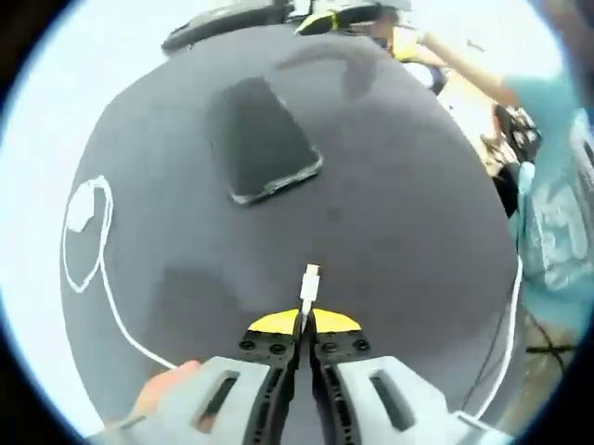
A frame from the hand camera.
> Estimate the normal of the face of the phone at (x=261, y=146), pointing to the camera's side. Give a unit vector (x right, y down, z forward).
x=-0.06, y=-0.30, z=-0.95
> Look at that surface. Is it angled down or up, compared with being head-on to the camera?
up
